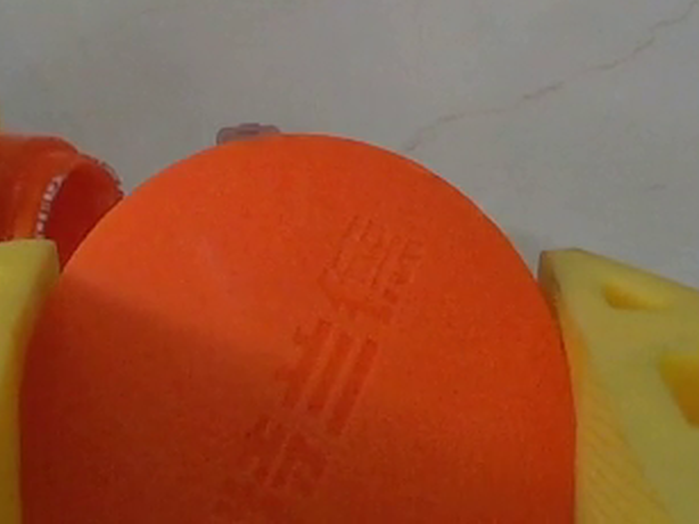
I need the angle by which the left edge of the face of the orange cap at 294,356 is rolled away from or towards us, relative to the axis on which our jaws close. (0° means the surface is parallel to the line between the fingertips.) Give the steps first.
Normal (right, down, forward): (0.09, -0.23, -0.97)
Line between the fingertips: (1.00, 0.00, 0.06)
Result: towards by 2 degrees
